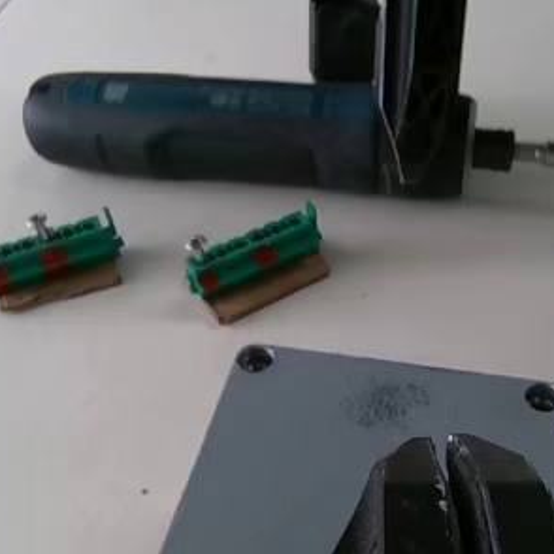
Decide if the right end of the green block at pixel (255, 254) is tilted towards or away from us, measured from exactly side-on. Away
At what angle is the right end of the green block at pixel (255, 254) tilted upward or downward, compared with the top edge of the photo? 24° up
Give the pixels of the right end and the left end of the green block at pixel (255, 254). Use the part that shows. (321, 224) and (188, 284)
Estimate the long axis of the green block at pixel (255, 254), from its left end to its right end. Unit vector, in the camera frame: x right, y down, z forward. [0.86, -0.40, 0.32]
